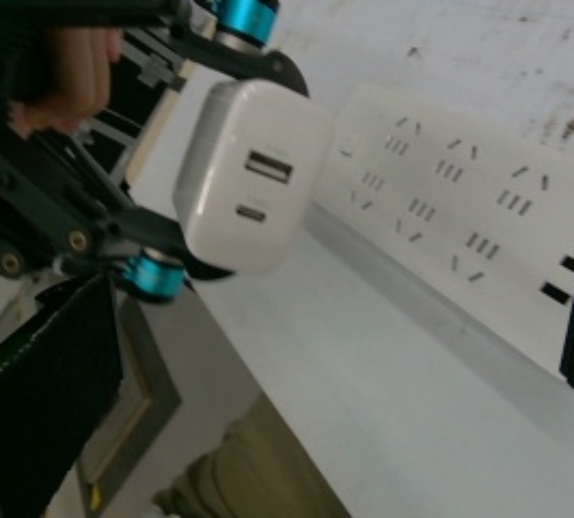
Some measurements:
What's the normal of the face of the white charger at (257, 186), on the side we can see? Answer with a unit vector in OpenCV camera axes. [0.23, 0.35, -0.91]
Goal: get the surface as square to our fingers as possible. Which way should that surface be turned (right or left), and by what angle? turn it left by 14 deg
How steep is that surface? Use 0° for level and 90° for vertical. 68 deg
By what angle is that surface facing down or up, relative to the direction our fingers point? down by 3 deg
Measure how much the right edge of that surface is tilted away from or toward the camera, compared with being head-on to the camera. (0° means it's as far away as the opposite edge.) away by 10 deg
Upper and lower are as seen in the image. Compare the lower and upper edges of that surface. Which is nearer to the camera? upper
